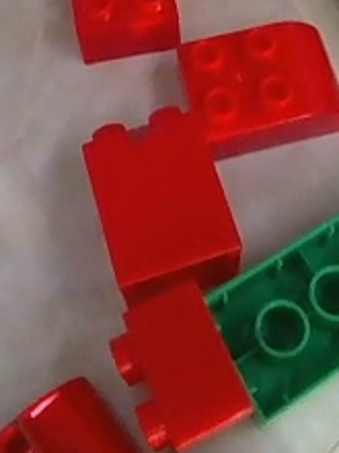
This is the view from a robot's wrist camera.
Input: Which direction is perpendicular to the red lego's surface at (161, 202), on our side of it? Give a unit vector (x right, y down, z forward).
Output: x=-0.05, y=-0.29, z=-0.96
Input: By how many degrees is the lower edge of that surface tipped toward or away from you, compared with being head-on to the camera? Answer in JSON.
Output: {"direction": "toward", "degrees": 18}
